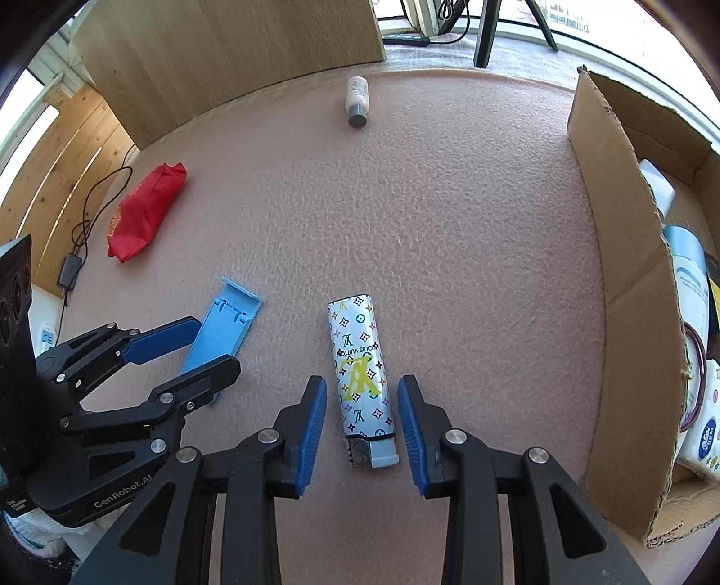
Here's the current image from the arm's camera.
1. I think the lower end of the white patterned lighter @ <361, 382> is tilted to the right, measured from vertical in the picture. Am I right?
Yes
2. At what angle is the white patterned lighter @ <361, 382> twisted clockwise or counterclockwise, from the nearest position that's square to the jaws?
CCW by 11°
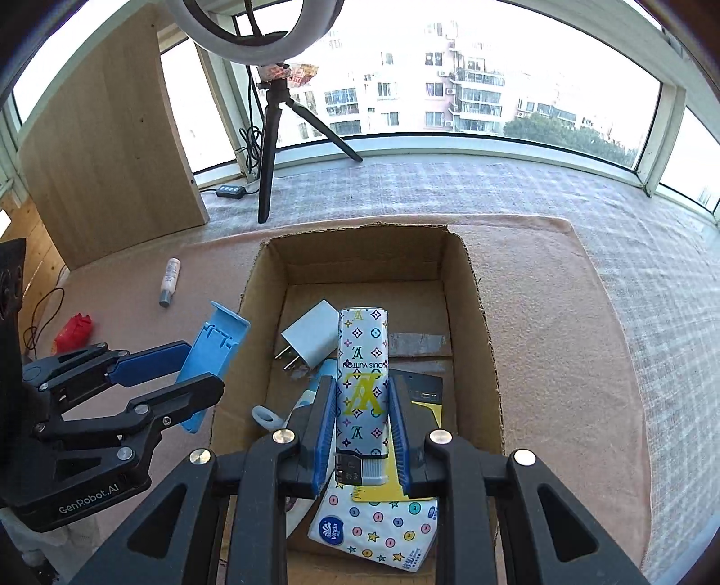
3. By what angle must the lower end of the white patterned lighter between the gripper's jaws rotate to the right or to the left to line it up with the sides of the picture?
0°
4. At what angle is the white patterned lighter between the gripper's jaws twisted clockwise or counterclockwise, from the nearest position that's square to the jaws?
CCW by 1°
